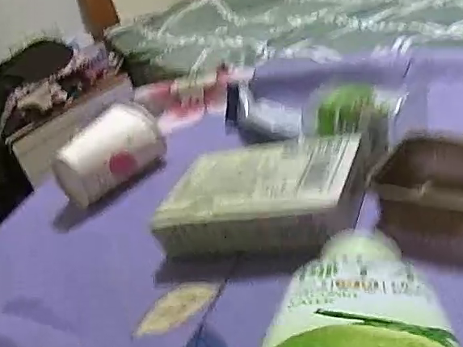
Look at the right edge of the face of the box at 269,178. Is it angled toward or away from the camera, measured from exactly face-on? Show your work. Normal (right, down, forward): (-0.33, -0.83, -0.44)
Result: Toward
